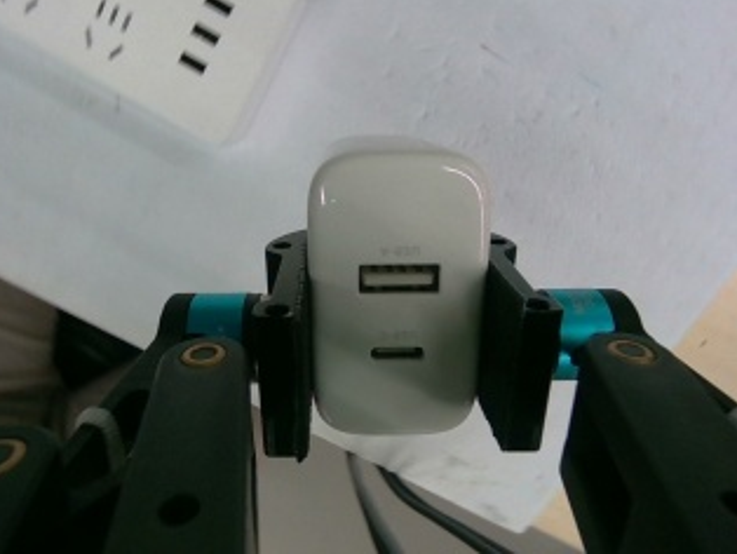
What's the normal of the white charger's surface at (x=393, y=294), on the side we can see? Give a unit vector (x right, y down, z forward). x=0.06, y=0.28, z=-0.96
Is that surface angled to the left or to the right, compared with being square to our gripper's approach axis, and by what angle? 0°
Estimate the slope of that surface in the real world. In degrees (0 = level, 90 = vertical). 2°
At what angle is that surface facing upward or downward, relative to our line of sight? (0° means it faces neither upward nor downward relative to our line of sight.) downward by 18°
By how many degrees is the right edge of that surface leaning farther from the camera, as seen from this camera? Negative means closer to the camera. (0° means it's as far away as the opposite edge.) 7
